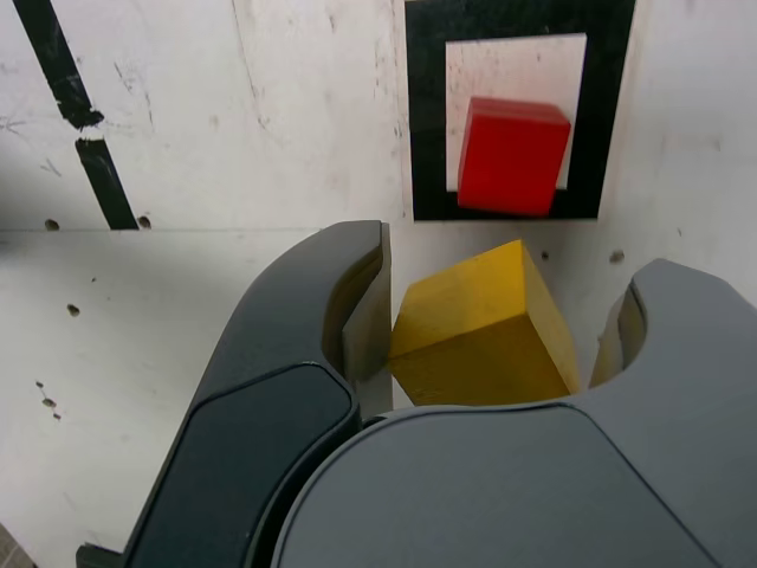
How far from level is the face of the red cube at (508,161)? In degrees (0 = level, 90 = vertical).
3°.
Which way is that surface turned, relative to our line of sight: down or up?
Down.
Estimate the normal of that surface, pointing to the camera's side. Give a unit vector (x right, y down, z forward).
(-0.19, 0.53, -0.83)
